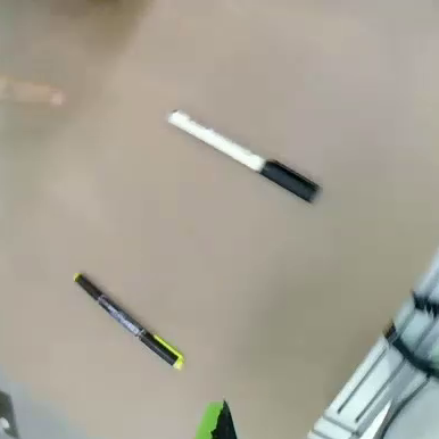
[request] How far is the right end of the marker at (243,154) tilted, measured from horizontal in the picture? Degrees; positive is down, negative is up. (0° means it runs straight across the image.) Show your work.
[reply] Ends: right (316,194); left (168,116)
Result: 28
